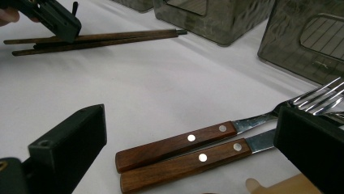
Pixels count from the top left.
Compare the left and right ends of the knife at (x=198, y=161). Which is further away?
right
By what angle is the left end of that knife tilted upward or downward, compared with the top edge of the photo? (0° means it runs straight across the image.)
down by 17°
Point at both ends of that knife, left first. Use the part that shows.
(x=120, y=185) and (x=279, y=136)
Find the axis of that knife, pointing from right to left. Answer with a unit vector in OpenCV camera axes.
(-0.96, 0.24, -0.14)
